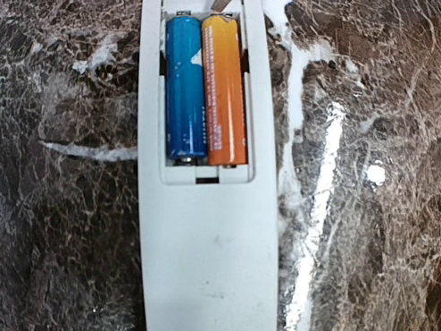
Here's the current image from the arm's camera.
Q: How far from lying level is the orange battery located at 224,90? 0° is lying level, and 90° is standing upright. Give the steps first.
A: Ends: upper 218,15; lower 229,164
Axis, lower to upper (right, down, forward): [-0.06, -0.99, 0.11]
Up: [0.04, -0.15, -0.99]
Result: 2 degrees
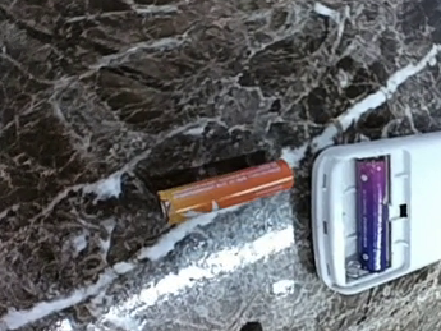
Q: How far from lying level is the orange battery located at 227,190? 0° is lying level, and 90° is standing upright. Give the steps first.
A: Ends: right 293,172; left 160,208
Axis, left to right (right, down, forward): [0.94, -0.23, 0.27]
Up: [0.34, 0.14, -0.93]
Result: 2 degrees
